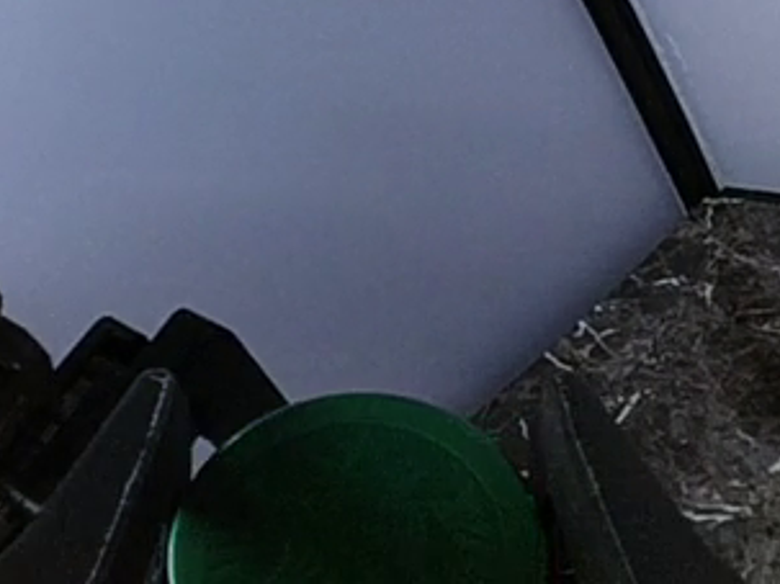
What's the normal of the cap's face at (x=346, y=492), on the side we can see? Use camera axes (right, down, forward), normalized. (-0.10, -0.47, -0.88)
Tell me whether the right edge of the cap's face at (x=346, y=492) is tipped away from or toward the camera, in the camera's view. toward
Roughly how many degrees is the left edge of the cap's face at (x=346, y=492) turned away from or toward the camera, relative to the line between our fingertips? 7° away
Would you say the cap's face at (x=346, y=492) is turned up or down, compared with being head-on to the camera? up
